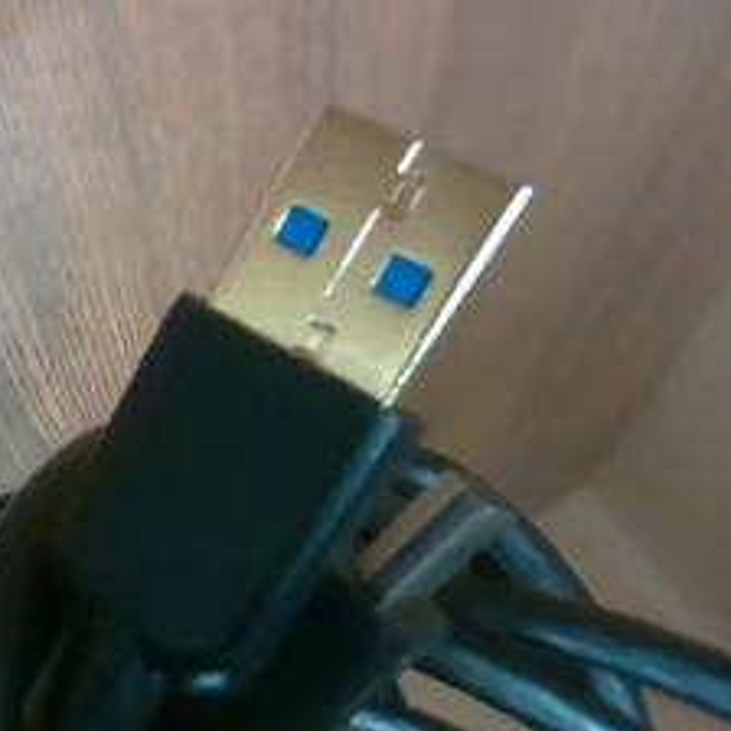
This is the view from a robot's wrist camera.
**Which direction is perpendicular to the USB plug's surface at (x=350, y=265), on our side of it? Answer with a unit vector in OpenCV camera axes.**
[0.09, -0.37, -0.93]

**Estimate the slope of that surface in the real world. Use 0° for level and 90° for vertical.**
83 degrees

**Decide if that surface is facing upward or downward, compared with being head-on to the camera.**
Up

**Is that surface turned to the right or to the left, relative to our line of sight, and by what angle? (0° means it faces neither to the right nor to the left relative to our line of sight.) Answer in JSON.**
{"direction": "right", "degrees": 4}

